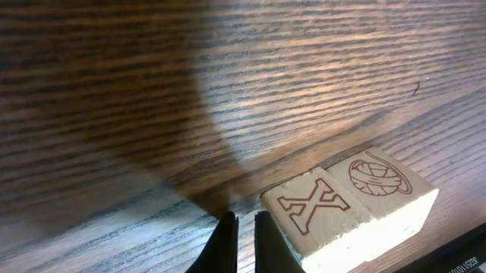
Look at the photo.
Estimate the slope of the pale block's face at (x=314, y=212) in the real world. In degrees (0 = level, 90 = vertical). 86°
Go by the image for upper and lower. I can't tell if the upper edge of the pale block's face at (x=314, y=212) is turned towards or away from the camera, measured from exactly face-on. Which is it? away
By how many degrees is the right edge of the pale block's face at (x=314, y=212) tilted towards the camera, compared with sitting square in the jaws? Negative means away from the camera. 7
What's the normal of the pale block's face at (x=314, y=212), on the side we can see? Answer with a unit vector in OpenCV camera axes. (-0.12, -0.76, -0.64)
